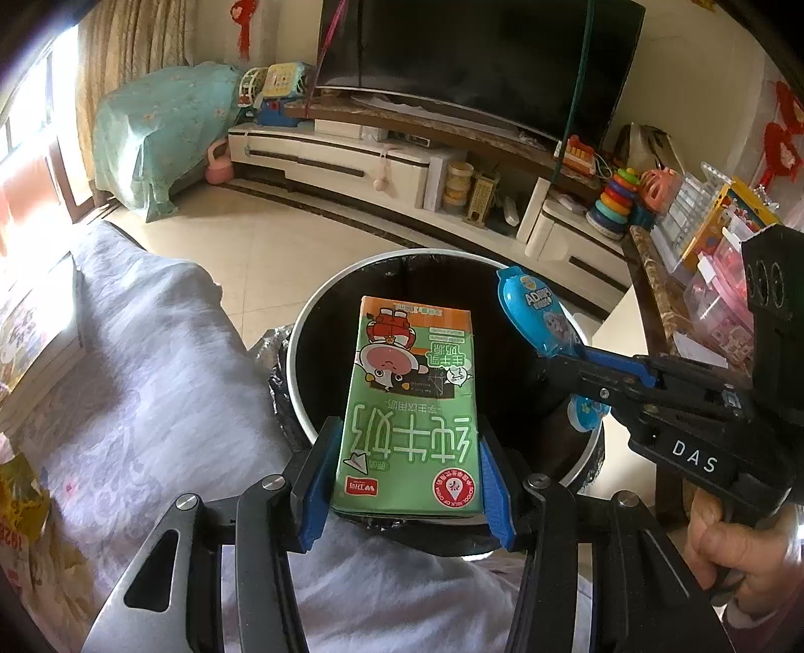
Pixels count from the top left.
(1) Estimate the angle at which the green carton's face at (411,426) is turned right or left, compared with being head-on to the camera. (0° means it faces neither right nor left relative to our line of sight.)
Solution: 9 deg right
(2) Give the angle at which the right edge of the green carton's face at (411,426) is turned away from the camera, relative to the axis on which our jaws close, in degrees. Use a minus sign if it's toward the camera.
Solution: 6
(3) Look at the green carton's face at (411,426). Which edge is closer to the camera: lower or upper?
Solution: lower
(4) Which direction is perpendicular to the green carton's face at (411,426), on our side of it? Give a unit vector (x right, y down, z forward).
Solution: (0.11, -0.63, -0.77)
